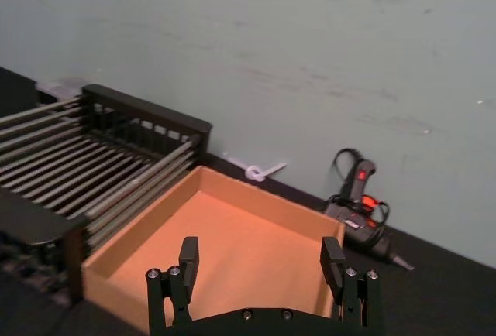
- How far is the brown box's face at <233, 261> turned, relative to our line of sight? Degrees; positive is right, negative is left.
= 12
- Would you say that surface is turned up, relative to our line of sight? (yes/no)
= Yes.
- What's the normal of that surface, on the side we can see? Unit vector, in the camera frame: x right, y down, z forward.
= [0.19, -0.84, -0.51]
